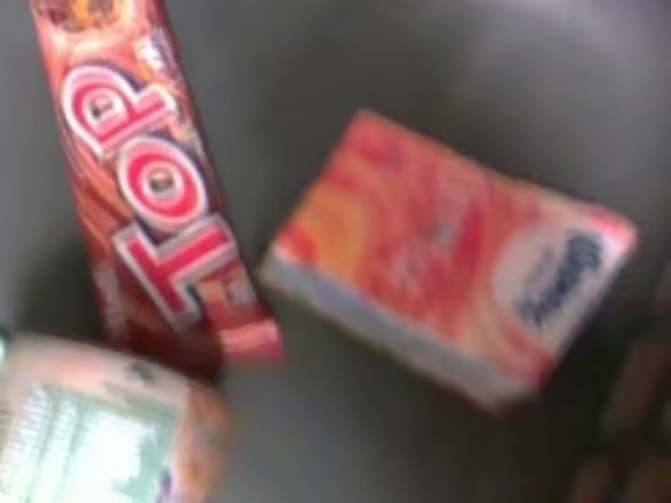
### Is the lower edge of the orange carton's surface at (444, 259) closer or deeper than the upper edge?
Closer

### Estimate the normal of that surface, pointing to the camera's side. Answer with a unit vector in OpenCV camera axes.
[0.16, -0.34, -0.93]

